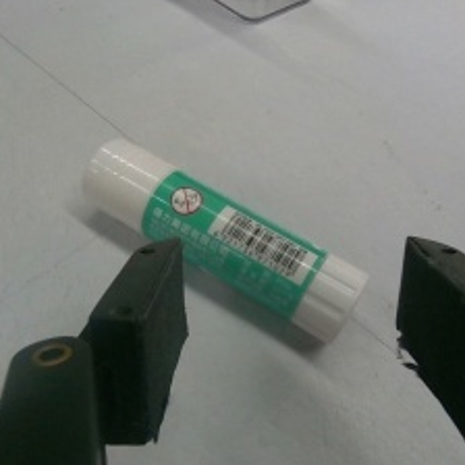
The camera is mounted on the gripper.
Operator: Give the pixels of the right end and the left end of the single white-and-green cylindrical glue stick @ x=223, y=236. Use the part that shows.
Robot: x=351, y=312 and x=91, y=158
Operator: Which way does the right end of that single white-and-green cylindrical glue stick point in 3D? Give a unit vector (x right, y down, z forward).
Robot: [0.83, 0.49, -0.25]
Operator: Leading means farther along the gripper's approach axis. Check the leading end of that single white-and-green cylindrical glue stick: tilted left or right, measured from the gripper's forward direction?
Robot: Left
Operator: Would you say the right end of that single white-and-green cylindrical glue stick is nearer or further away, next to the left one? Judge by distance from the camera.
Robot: Nearer
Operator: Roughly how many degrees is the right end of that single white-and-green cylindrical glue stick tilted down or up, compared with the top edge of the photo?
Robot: Down by 31°
